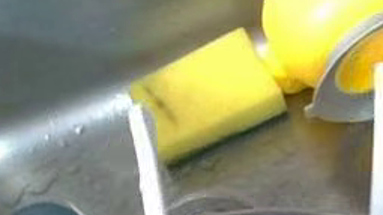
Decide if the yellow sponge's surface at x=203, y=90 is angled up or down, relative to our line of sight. up
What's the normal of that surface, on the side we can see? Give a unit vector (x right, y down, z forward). (-0.36, -0.53, -0.77)
